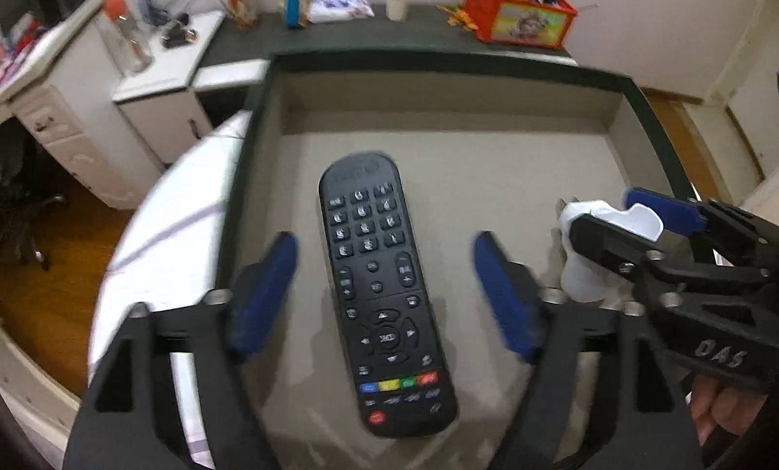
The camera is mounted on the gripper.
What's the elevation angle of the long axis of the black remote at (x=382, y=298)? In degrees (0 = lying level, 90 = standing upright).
3 degrees
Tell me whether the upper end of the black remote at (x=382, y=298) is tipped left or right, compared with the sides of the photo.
Left
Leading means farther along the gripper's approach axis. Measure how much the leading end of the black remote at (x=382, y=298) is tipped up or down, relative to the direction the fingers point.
Up by 44 degrees
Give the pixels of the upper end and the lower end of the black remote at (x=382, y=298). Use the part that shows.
(x=355, y=154) and (x=412, y=438)
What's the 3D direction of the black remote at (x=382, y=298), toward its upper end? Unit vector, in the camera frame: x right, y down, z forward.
x=-0.20, y=-0.94, z=0.26
